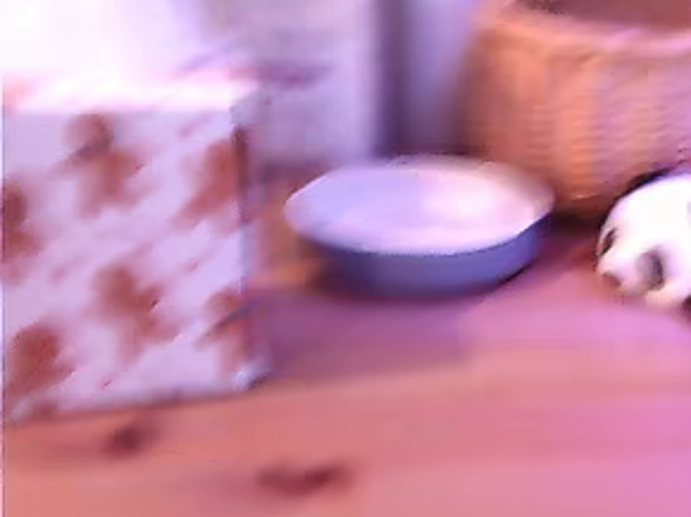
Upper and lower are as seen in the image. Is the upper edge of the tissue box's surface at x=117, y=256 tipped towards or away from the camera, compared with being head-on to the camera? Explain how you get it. Normal (right, down, forward): x=0.16, y=0.40, z=-0.90
Result: towards
